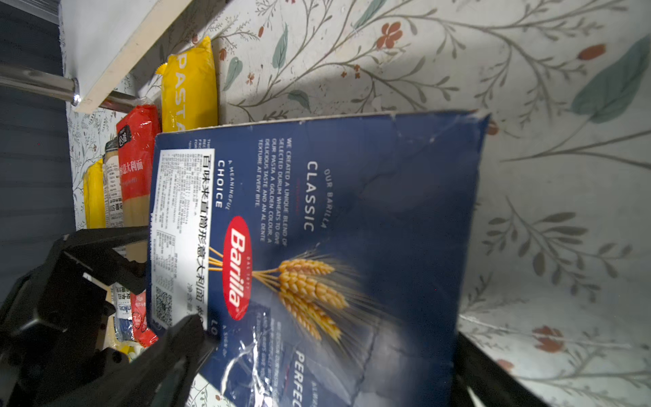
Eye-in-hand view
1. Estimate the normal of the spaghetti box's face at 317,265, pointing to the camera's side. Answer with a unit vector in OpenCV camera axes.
[-0.48, 0.03, -0.88]
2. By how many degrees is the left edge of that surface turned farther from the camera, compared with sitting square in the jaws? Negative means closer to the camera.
32
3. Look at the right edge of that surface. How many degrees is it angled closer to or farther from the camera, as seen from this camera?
closer to the camera by 32°
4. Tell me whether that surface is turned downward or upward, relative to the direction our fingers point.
upward
